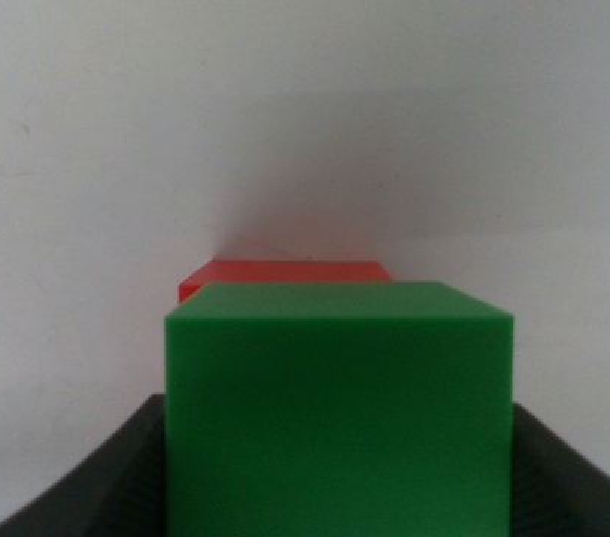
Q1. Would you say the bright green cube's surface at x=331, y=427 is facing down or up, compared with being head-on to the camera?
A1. Down

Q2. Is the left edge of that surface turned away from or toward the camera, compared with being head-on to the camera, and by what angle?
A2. Toward by 4°

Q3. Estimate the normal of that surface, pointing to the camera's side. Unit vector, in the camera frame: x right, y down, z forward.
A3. x=0.03, y=0.08, z=-1.00

